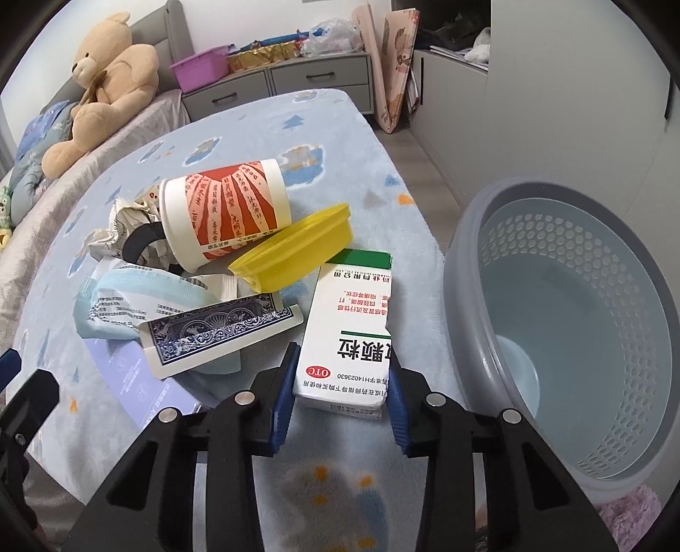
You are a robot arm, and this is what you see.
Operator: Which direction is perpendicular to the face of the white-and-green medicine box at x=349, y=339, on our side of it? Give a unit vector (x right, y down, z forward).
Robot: x=-0.01, y=-0.58, z=-0.82
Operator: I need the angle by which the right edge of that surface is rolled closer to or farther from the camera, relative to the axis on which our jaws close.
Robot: closer by 1 deg
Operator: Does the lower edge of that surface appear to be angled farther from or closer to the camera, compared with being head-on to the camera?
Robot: closer
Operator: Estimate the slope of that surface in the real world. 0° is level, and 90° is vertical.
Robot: 5 deg
